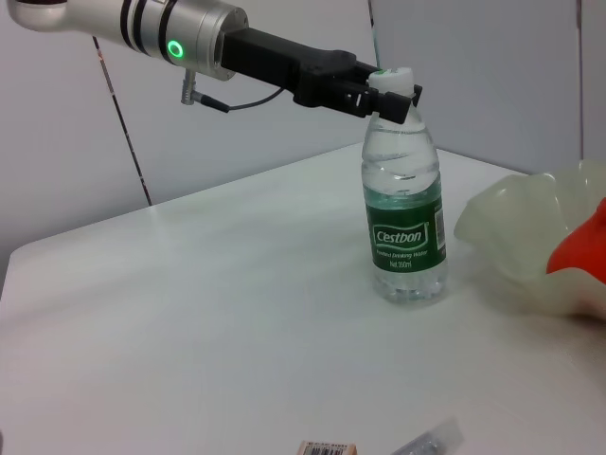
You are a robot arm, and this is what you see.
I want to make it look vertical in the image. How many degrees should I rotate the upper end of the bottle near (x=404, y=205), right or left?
Turn it 4 degrees right
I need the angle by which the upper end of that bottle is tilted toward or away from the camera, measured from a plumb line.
7 degrees away
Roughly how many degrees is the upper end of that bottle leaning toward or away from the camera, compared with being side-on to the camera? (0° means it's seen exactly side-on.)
16 degrees toward
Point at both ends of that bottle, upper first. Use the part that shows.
(x=397, y=106) and (x=412, y=302)
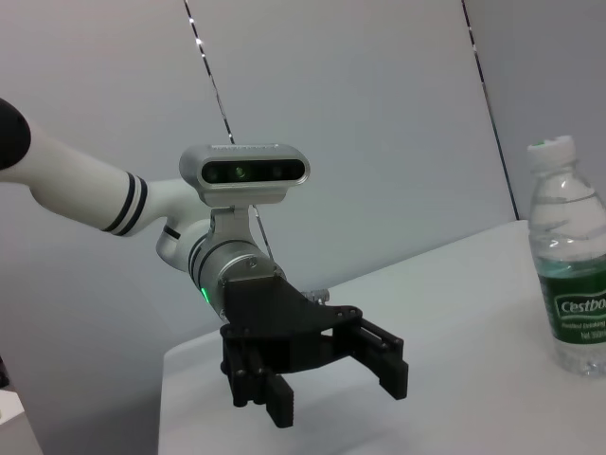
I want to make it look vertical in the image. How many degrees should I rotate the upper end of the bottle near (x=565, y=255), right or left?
Turn it 6 degrees right
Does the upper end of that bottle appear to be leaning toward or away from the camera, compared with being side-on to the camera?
Toward
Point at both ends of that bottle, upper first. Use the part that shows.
(x=554, y=137) and (x=577, y=375)
